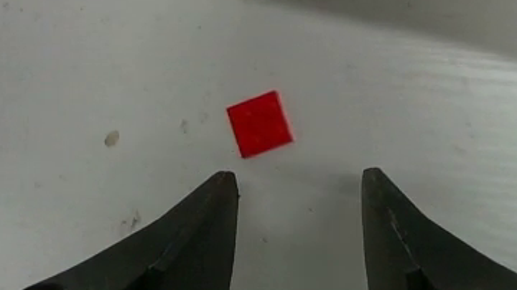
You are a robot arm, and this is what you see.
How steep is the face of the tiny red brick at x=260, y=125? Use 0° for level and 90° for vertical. 0 deg
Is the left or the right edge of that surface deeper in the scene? left
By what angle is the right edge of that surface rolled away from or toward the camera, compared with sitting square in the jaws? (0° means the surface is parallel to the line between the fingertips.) toward by 10 deg
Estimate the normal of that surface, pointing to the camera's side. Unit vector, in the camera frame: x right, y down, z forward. (-0.28, 0.02, -0.96)
